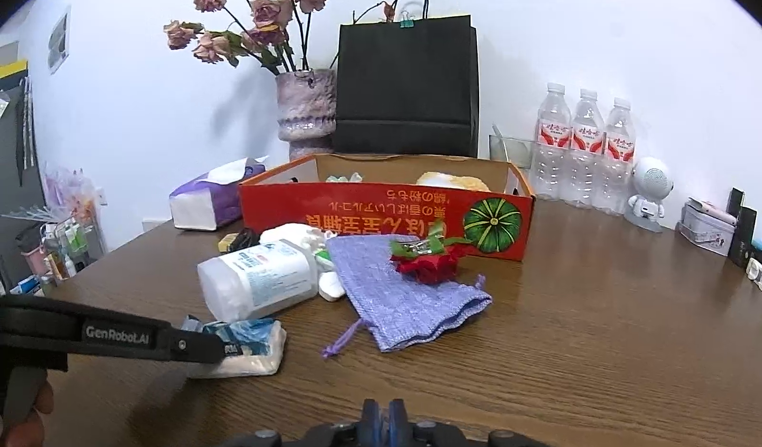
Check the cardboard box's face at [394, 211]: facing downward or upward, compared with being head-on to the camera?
down
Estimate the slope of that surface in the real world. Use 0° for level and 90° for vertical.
87°
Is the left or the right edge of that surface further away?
left
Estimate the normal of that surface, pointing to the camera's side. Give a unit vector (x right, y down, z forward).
(-0.24, 0.36, -0.90)
